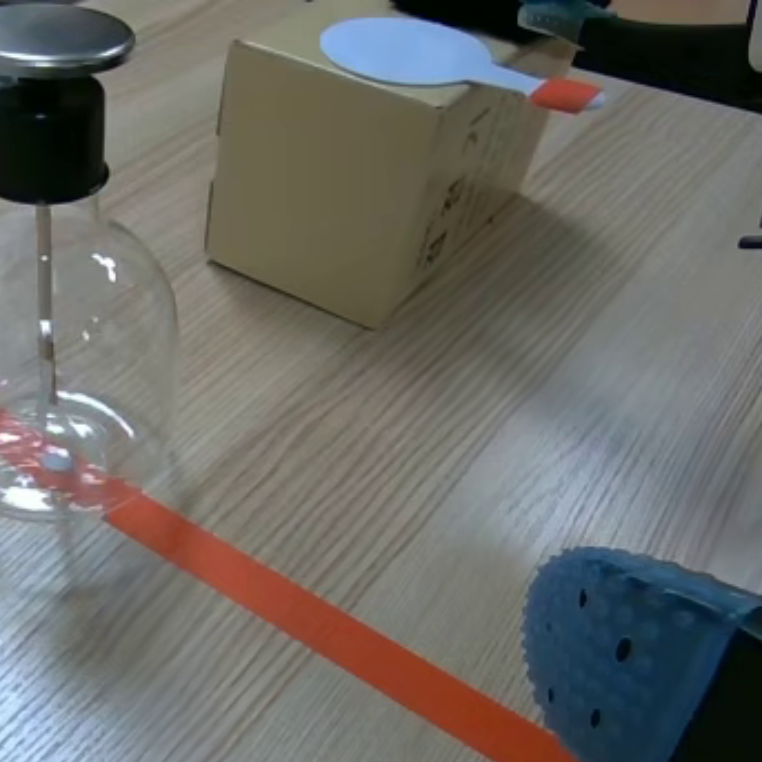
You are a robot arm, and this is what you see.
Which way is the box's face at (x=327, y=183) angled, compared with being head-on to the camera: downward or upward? Down.
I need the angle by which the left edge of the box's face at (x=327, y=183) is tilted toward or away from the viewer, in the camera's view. Away by 27 deg.
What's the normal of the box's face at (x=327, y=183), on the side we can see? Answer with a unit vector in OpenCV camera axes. x=-0.40, y=0.47, z=-0.79
